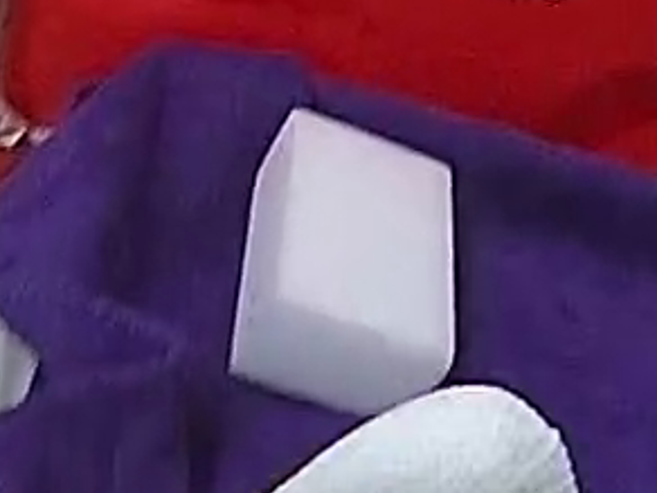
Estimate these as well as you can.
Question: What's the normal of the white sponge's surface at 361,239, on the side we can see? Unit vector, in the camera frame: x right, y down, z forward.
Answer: x=0.35, y=-0.66, z=-0.66

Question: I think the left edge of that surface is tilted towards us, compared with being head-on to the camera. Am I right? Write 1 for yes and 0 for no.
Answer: 1

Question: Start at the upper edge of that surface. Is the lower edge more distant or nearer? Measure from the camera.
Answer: Nearer

